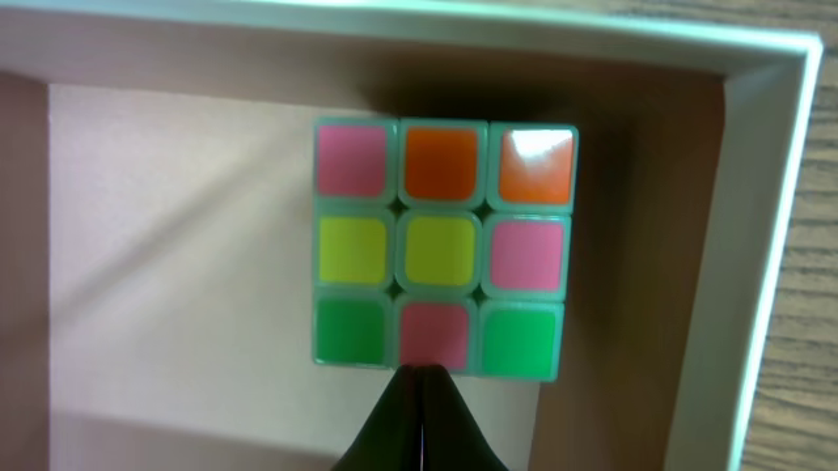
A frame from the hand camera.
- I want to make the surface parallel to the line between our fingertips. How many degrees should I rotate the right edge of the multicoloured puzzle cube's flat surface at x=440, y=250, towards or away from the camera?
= turn it away from the camera by 3°
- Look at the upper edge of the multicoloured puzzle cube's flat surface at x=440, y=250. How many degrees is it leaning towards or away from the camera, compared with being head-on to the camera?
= towards the camera by 10°
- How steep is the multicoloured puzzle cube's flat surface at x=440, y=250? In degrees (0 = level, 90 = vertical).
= 1°
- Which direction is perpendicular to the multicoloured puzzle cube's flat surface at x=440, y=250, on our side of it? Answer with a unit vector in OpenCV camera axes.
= x=-0.05, y=0.14, z=-0.99
